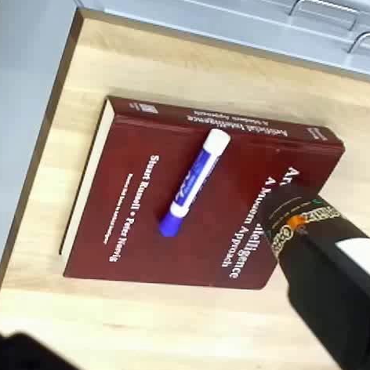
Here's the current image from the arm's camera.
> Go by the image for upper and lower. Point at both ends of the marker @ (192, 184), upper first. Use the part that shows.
(223, 131) and (163, 235)
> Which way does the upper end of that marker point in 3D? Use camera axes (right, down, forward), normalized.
[0.43, -0.78, -0.46]
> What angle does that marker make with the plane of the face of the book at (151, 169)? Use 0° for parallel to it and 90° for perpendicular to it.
2°
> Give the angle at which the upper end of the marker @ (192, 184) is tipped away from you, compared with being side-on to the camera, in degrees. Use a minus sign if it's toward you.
-27
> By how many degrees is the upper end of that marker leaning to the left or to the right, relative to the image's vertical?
to the right by 30°
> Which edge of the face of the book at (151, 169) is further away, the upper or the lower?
the lower edge
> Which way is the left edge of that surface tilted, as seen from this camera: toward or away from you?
toward me
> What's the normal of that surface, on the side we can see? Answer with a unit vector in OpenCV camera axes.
[0.33, 0.57, -0.76]
